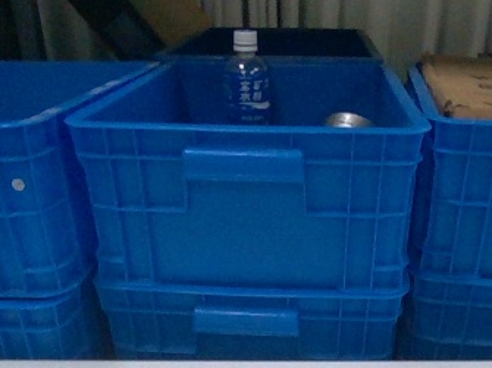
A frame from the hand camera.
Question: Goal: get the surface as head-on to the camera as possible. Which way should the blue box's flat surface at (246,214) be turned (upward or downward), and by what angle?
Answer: Turn it 24° up

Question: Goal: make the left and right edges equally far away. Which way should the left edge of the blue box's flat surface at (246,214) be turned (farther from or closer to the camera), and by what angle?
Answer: Turn it 7° closer to the camera

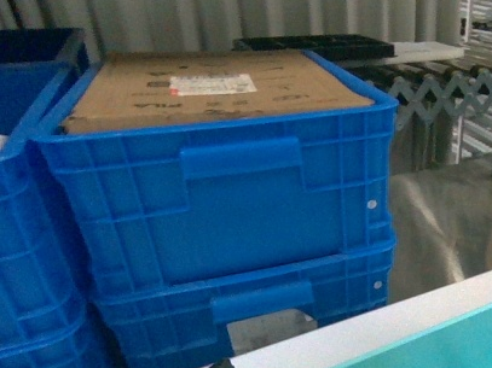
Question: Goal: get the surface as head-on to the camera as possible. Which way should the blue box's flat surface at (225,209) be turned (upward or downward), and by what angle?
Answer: Turn it 25° up

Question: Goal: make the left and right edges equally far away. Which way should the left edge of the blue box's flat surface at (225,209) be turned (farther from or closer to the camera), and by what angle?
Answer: Turn it 7° farther from the camera

